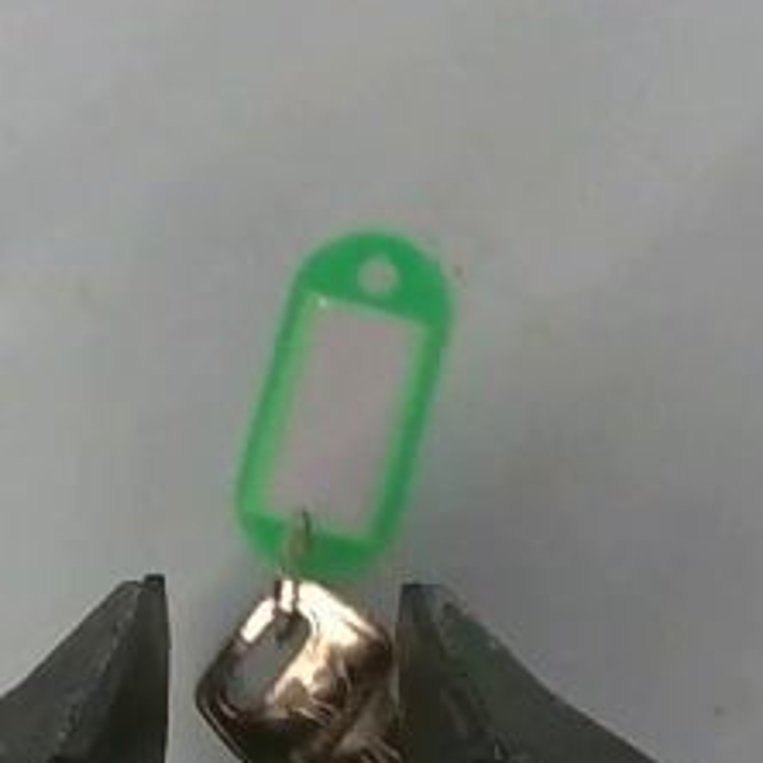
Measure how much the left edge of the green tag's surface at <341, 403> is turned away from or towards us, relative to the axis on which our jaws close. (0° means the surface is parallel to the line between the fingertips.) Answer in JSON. {"direction": "away", "degrees": 3}
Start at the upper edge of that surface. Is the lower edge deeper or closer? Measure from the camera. Closer
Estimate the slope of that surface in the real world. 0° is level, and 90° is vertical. 1°
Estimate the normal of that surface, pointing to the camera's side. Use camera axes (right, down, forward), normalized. (0.01, -0.31, -0.95)
